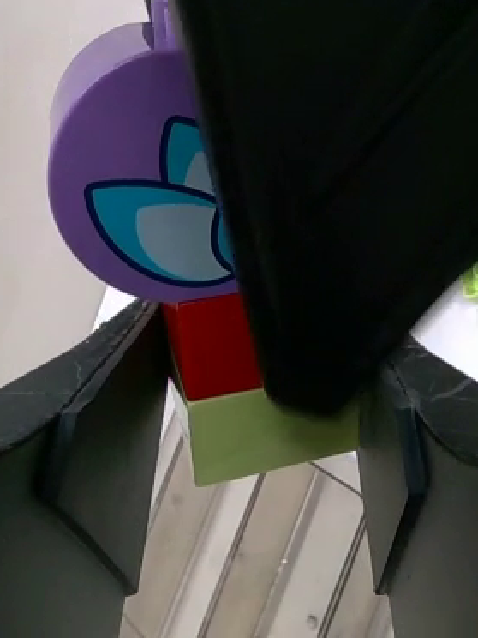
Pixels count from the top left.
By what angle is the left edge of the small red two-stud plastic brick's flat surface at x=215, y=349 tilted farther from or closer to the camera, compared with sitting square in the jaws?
closer to the camera by 15°
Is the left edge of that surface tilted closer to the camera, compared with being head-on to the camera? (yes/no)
yes
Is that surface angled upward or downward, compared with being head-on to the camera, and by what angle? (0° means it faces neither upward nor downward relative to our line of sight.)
downward by 13°
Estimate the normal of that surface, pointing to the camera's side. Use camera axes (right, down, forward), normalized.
(0.20, 0.19, -0.96)
